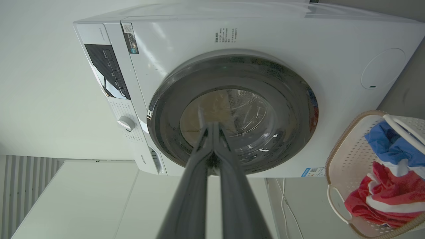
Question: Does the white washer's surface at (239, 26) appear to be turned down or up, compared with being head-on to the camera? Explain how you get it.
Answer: Normal (right, down, forward): (-0.02, 0.65, -0.76)
Result: Down

